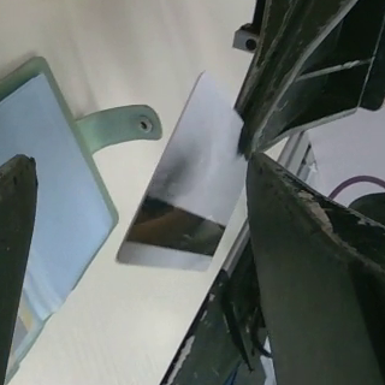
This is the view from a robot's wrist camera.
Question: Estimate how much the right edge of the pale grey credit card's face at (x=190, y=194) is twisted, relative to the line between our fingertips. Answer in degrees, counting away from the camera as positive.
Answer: 50

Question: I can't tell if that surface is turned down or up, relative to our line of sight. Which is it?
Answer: Down.

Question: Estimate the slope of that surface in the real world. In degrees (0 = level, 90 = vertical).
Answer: 26 degrees.

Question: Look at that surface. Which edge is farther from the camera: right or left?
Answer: Right.

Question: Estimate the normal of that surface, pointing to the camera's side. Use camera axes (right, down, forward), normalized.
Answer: (0.81, 0.34, -0.47)

